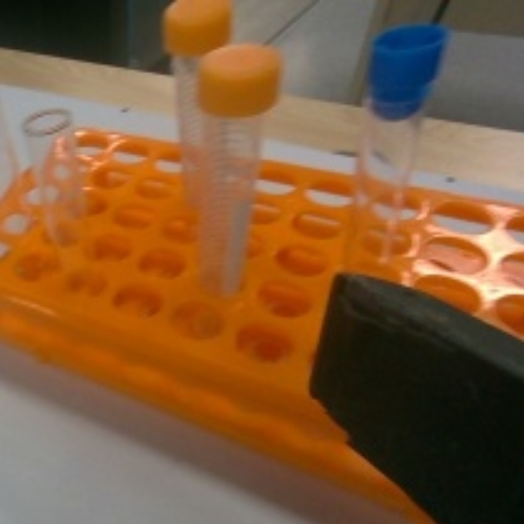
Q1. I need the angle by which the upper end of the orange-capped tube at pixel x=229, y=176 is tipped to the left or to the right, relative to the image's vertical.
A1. right by 6 degrees

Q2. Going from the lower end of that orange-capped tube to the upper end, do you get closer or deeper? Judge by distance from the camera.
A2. closer

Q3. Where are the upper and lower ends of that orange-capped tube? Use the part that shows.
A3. x=242, y=45 and x=217, y=295

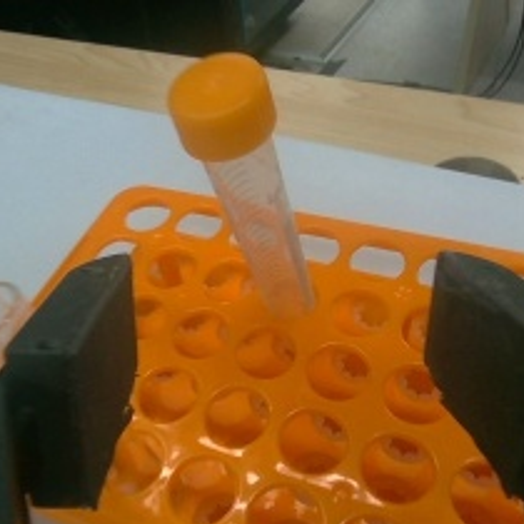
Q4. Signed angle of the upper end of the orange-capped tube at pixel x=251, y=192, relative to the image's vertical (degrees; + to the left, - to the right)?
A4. 19

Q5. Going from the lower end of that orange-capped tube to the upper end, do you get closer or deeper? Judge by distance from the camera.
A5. closer

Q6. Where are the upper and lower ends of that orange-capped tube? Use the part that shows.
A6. x=204, y=58 and x=294, y=316

